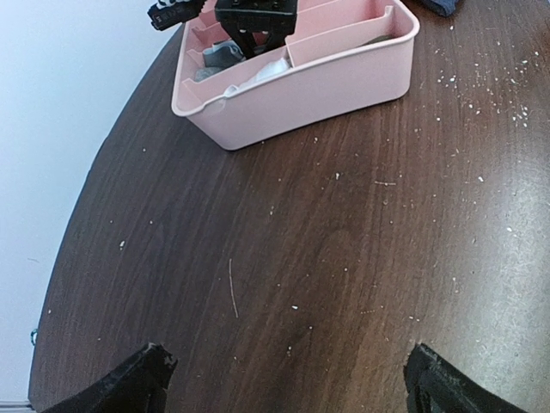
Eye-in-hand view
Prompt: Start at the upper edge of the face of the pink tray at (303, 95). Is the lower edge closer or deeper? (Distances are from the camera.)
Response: Deeper.

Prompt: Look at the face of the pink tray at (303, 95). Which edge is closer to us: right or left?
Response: The left edge.

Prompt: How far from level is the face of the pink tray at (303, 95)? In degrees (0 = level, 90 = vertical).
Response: 85°.

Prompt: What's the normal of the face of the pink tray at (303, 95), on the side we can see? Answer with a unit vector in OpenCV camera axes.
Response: [0.17, 0.92, -0.37]

